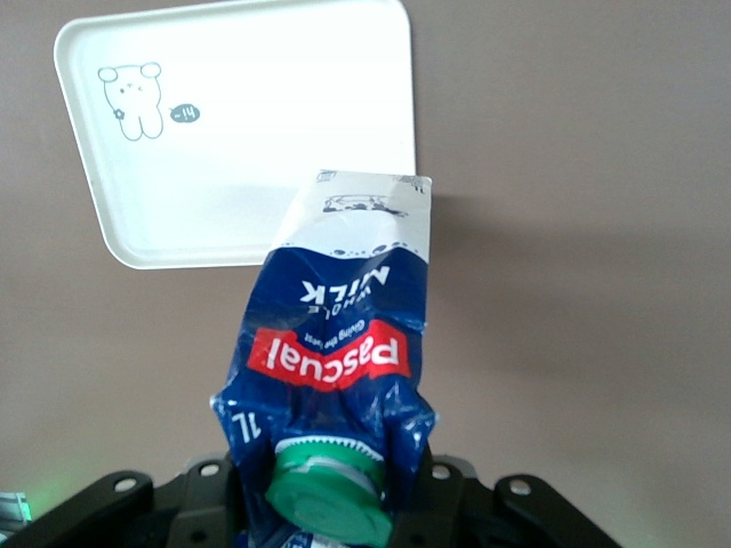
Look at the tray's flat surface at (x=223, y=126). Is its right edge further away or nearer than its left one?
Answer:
Nearer
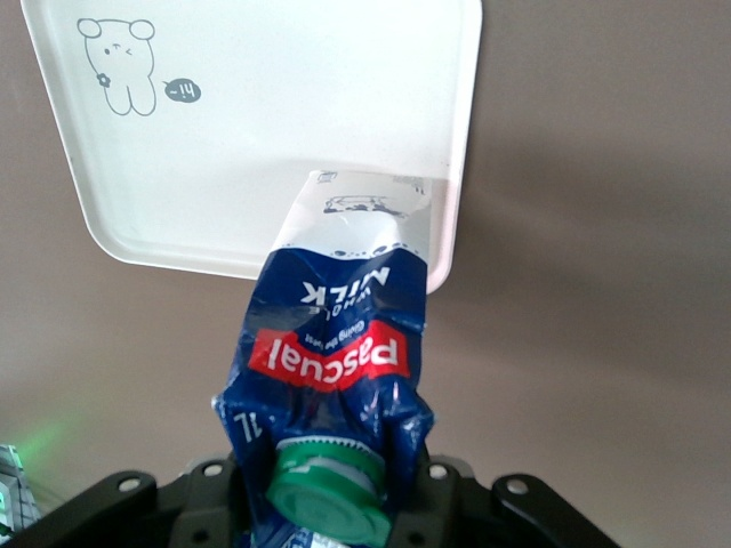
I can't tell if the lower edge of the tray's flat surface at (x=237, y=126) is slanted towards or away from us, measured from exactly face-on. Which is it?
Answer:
Away
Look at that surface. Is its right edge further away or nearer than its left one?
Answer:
Nearer
